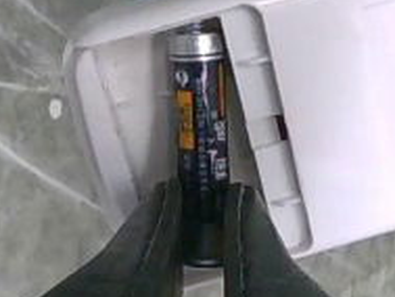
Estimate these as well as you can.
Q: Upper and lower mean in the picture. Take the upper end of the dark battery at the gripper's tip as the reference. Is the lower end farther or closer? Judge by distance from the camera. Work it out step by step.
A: Ends: lower (x=208, y=267); upper (x=195, y=28)
Axis, upper to lower (right, down, forward): (0.05, 0.95, 0.32)
Result: Farther
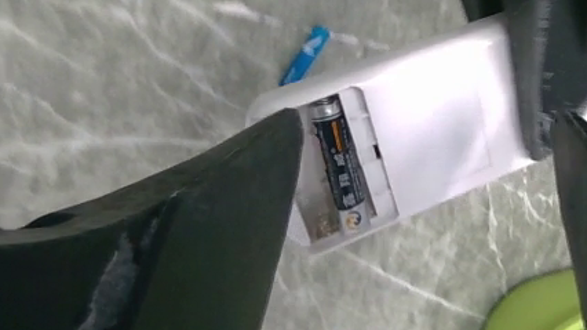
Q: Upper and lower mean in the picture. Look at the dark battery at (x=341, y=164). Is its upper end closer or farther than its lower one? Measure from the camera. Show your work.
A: Ends: upper (x=323, y=98); lower (x=359, y=231)
Axis, lower to upper (right, down, forward): (-0.28, -0.89, -0.37)
Result: Closer
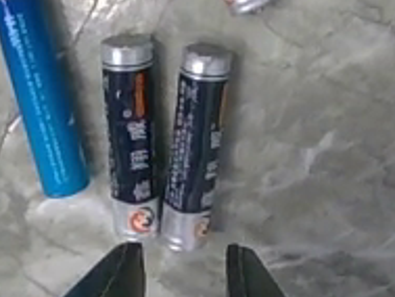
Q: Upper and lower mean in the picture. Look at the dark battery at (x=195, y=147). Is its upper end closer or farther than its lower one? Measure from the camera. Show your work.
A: Ends: upper (x=208, y=44); lower (x=182, y=250)
Axis, lower to upper (right, down, forward): (0.11, -0.89, -0.45)
Result: Closer
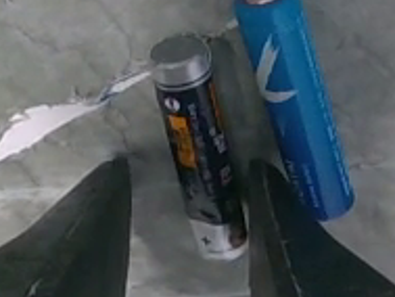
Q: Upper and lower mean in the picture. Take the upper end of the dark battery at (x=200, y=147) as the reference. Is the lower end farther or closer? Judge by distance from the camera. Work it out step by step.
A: Ends: lower (x=226, y=260); upper (x=175, y=35)
Axis, upper to lower (right, down, forward): (0.18, 0.80, 0.58)
Result: Farther
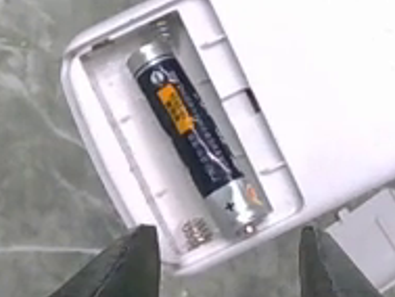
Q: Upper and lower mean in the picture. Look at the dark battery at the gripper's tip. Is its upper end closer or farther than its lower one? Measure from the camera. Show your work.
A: Ends: upper (x=143, y=45); lower (x=250, y=234)
Axis, lower to upper (right, down, forward): (-0.49, -0.86, 0.14)
Result: Farther
